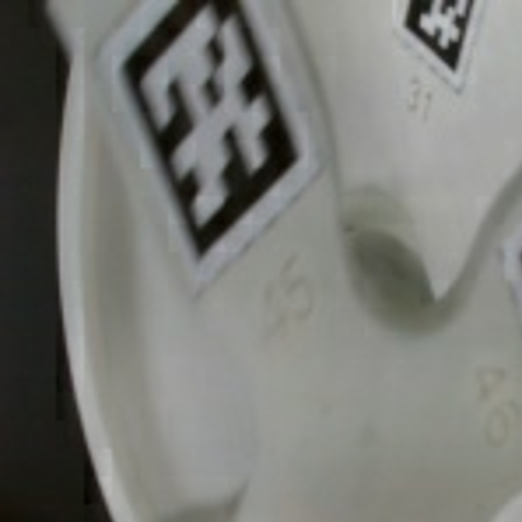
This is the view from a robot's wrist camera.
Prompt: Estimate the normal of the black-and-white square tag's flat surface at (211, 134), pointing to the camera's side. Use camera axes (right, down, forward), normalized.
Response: (-0.21, 0.16, -0.96)

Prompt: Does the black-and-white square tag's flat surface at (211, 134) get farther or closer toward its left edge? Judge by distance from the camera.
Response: farther

